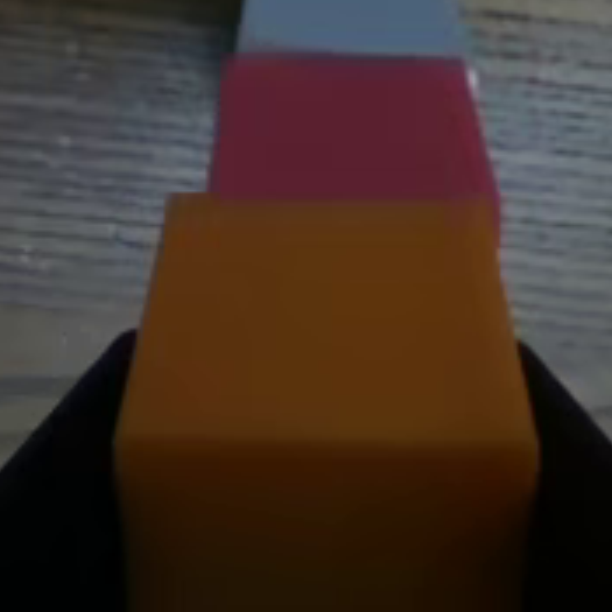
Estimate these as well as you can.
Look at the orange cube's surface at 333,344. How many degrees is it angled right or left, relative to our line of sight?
right by 4 degrees
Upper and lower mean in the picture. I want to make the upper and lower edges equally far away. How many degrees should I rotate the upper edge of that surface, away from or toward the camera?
turn it toward the camera by 42 degrees
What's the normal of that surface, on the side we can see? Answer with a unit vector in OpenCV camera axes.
(0.03, -0.69, -0.73)
